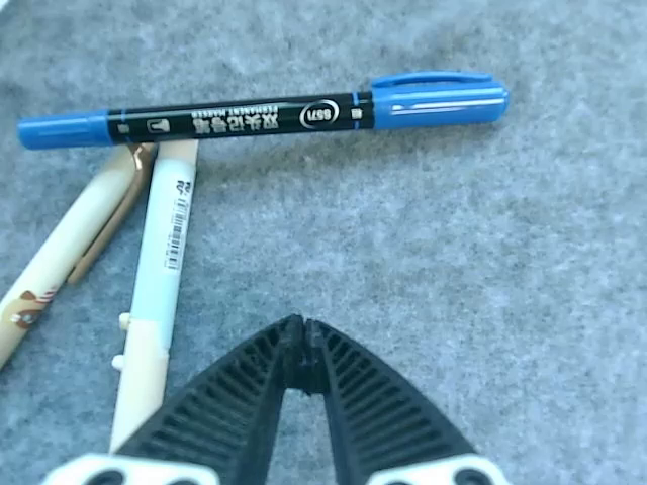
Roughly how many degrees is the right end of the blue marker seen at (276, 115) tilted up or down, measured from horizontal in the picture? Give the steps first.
Ends: right (508, 94); left (20, 138)
Result: up by 5°
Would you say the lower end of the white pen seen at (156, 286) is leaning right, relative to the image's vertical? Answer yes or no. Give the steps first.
Ends: lower (128, 451); upper (182, 137)
Result: no
